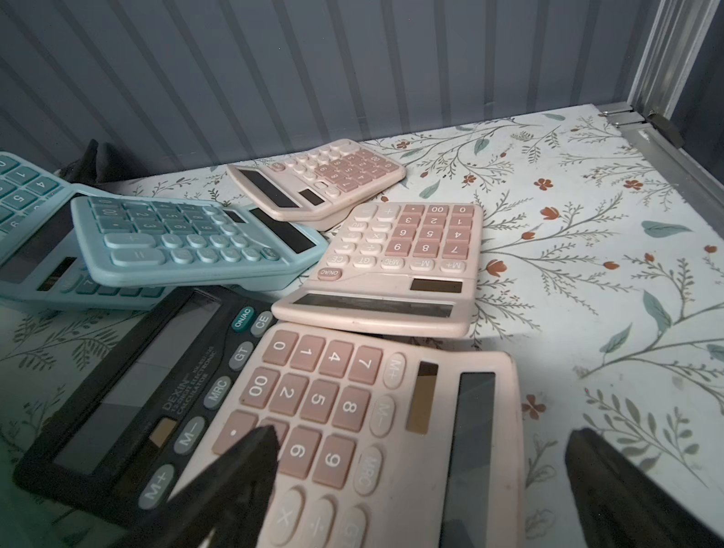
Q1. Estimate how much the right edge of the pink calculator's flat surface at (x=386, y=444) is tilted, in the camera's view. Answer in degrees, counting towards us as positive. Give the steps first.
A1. Normal (right, down, forward): x=-0.24, y=-0.67, z=-0.70
Result: 12

